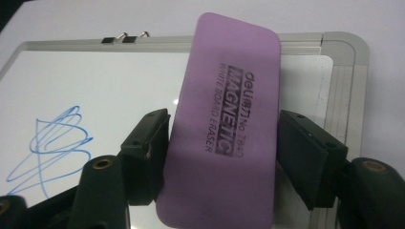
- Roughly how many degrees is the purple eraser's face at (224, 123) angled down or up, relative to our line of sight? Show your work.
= Normal (right, down, forward): [0.07, -0.31, -0.95]
Result: Up by 16°.
